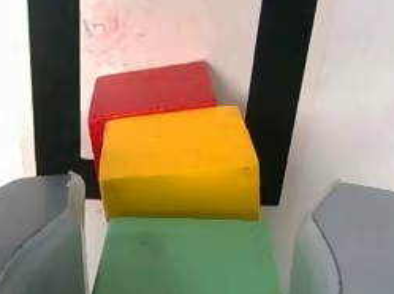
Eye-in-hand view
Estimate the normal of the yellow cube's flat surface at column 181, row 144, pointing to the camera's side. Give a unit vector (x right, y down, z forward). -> (-0.05, -0.89, -0.45)
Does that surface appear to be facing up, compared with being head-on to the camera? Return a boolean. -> True
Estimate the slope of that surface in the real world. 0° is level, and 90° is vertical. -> 88 degrees
